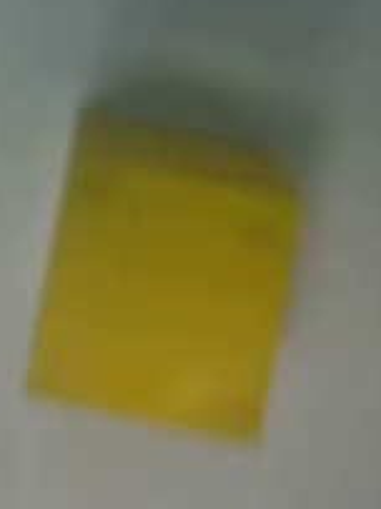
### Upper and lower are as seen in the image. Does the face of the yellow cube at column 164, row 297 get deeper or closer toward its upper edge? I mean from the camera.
Closer

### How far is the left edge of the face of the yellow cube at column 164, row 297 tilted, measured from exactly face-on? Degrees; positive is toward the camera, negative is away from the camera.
3

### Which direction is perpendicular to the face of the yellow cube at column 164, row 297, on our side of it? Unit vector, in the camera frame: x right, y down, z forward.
(0.07, 0.20, -0.98)

